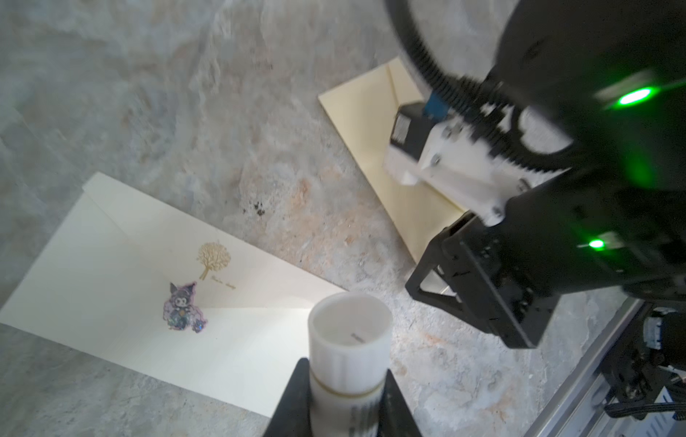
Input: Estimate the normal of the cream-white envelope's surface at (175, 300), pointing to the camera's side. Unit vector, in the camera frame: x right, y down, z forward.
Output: (0.27, -0.18, -0.95)
